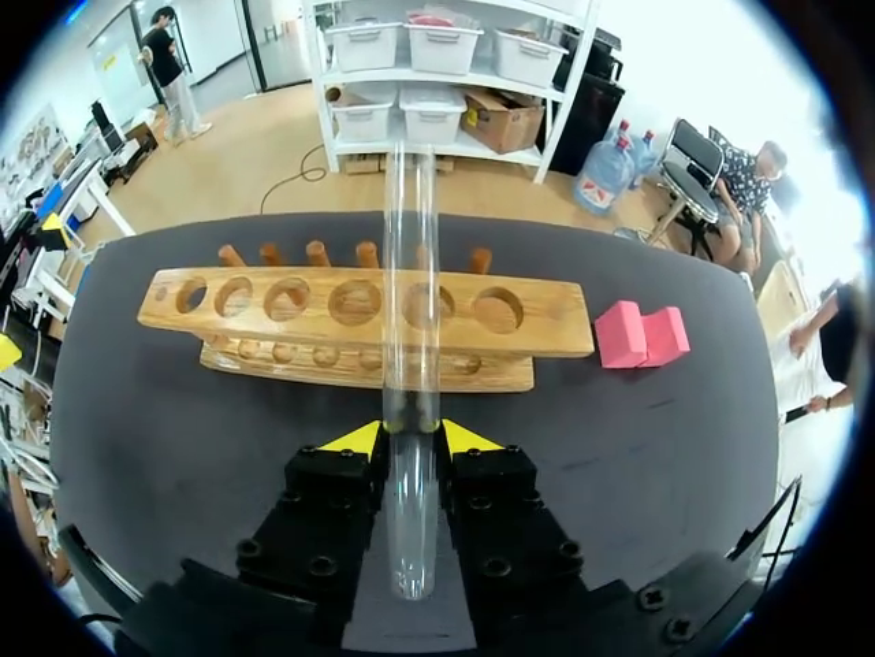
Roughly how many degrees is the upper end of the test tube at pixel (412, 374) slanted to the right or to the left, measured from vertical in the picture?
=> to the left by 1°
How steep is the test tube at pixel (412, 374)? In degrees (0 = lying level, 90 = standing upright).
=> 19°
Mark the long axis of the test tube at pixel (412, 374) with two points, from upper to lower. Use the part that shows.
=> (411, 144) and (417, 600)
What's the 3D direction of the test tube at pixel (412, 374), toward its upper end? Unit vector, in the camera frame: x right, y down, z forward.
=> [-0.02, -1.00, 0.06]
